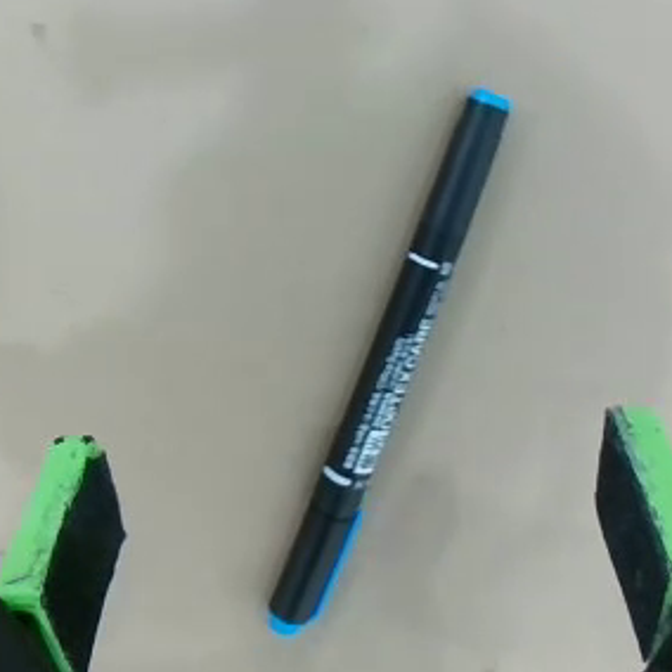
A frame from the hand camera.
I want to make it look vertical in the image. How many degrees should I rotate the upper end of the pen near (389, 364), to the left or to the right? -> Turn it 21 degrees left.
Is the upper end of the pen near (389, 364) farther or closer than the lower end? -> Closer.
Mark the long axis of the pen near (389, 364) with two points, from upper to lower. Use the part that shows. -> (489, 91) and (283, 635)
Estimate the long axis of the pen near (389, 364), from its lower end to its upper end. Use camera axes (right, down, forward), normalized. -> (0.32, -0.89, -0.32)
